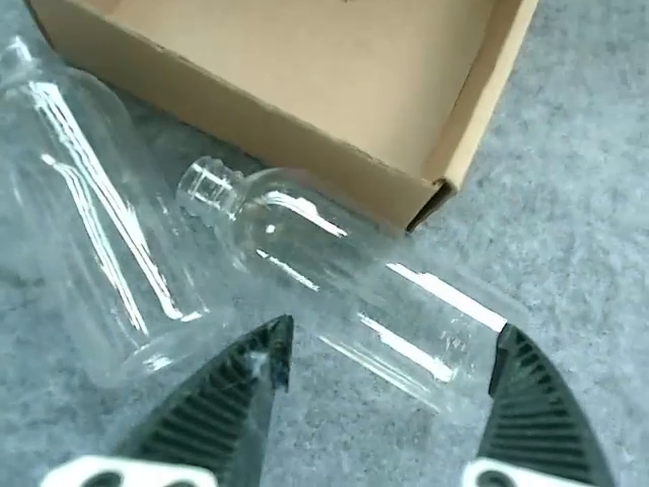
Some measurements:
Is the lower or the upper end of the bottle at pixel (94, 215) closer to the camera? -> The lower end
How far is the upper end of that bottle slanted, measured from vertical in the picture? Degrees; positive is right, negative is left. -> -21
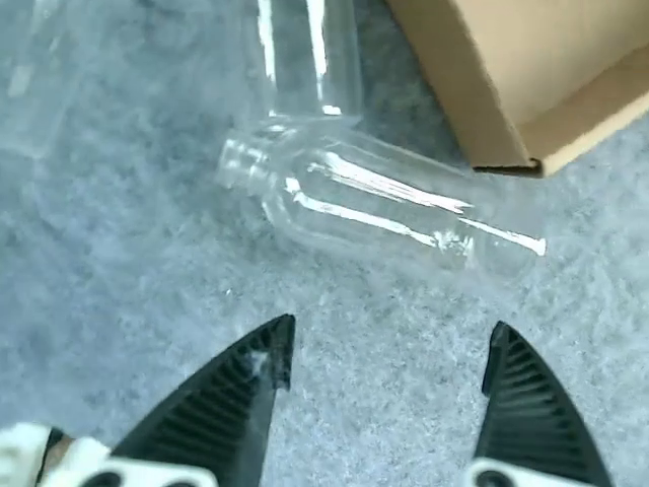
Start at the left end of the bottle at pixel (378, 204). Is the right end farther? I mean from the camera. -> Yes
